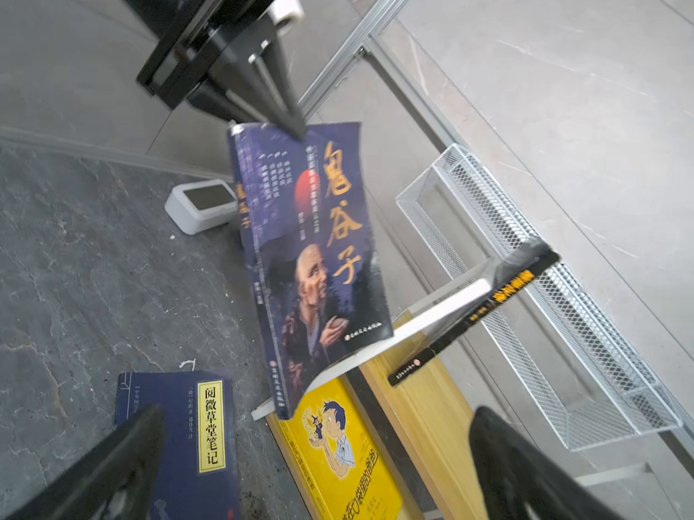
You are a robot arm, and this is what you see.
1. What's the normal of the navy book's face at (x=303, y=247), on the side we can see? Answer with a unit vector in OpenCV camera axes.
(0.82, 0.09, -0.56)
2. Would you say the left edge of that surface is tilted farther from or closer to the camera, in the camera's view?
closer to the camera
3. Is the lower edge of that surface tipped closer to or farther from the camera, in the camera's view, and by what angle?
farther from the camera by 6°
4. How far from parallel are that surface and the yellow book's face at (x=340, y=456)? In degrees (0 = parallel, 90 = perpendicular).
39°
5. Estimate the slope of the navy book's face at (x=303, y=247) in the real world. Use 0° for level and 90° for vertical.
39°
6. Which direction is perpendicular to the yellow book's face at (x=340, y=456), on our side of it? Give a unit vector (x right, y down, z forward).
(0.69, -0.55, -0.47)
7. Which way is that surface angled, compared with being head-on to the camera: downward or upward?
upward
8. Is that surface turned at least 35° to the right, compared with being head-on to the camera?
yes
